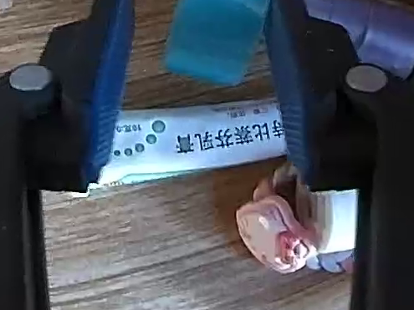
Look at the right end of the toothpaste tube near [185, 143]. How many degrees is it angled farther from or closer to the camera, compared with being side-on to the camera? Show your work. Ends: right [282, 121]; left [88, 159]
Axis, left to right (right, down, forward): [0.97, -0.22, 0.10]
Result: 4 degrees farther.
